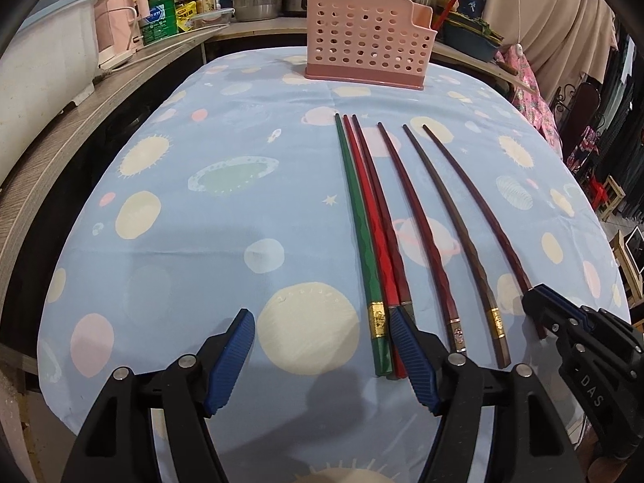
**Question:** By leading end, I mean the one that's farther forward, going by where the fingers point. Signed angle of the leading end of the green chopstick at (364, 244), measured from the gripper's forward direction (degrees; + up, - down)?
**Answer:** 42

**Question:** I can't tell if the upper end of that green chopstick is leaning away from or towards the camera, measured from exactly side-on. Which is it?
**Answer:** Away.

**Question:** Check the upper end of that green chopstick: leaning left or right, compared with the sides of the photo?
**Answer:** Left.

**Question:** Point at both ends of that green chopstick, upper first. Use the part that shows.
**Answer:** (336, 113) and (384, 375)

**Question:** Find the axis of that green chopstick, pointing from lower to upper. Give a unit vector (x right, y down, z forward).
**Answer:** x=-0.06, y=-0.84, z=0.55

